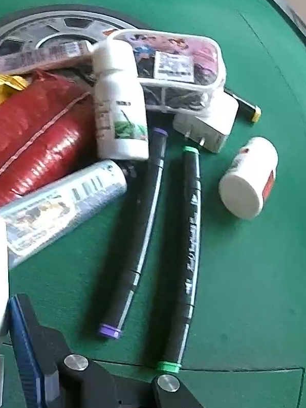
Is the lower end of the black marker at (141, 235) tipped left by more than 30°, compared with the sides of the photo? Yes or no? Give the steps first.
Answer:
Ends: lower (109, 338); upper (160, 128)
Result: no
